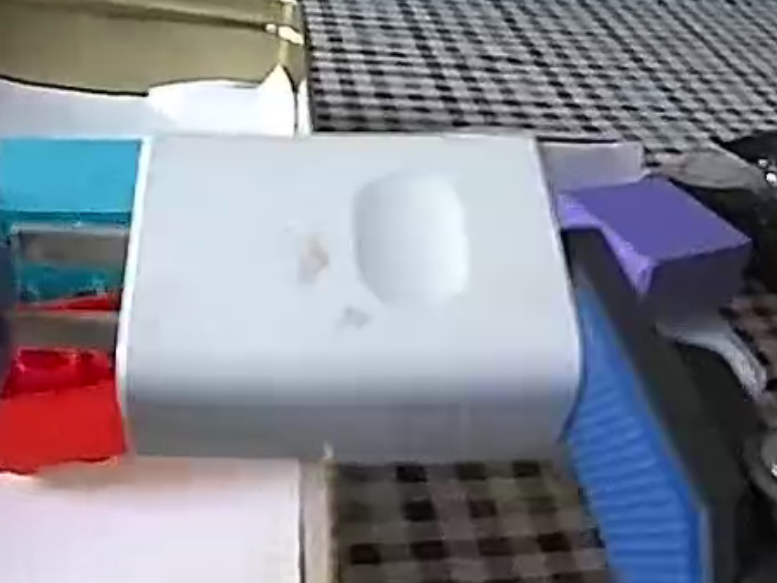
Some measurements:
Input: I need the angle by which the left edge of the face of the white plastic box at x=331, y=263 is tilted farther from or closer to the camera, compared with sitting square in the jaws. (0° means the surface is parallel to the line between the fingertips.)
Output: 0°.
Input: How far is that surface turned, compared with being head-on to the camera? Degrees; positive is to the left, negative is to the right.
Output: -4
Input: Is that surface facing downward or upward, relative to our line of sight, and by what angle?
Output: 32° up.
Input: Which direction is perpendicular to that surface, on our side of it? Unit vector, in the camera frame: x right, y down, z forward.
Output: (0.10, -0.51, -0.86)
